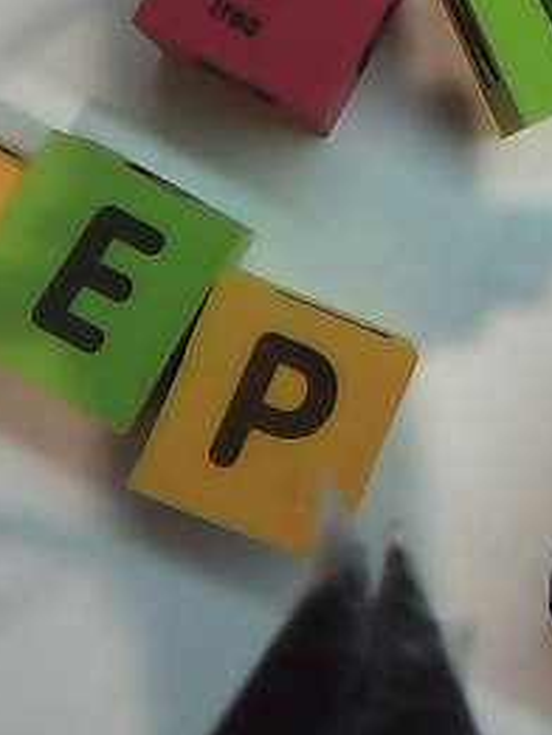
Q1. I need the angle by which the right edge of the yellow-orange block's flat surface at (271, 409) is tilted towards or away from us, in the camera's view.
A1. 3 degrees towards.

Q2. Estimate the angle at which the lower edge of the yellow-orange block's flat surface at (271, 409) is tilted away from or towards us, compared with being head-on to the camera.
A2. 7 degrees away.

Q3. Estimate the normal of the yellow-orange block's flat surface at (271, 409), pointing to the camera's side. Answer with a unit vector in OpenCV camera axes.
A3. x=-0.04, y=0.09, z=-1.00

